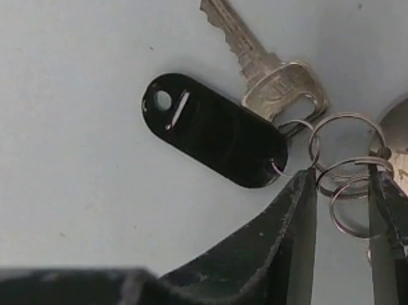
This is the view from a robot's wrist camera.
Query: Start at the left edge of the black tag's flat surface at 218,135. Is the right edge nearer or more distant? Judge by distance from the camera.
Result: Nearer
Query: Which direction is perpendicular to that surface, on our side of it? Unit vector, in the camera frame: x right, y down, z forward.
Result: [-0.28, 0.09, -0.95]
